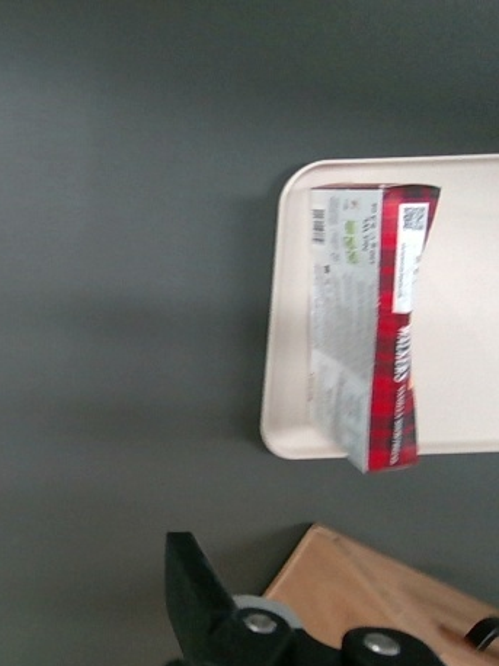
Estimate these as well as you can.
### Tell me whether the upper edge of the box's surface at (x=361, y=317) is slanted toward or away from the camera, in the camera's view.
Toward.

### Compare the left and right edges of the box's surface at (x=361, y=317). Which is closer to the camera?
Right.

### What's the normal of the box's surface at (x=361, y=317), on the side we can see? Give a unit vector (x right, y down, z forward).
x=-0.94, y=0.11, z=-0.32

